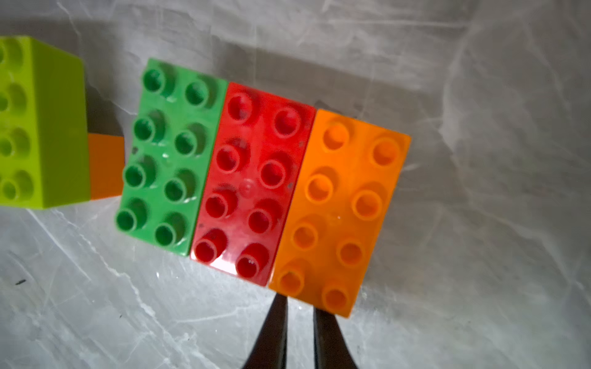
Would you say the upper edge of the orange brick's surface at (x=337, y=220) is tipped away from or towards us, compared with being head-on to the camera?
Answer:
Towards
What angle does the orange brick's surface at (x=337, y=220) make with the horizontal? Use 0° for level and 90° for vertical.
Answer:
2 degrees
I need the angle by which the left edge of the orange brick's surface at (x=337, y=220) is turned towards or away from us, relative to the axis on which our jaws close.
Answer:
Away by 7 degrees
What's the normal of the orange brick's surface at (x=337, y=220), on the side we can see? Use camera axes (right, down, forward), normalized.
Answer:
(-0.12, 0.09, -0.99)
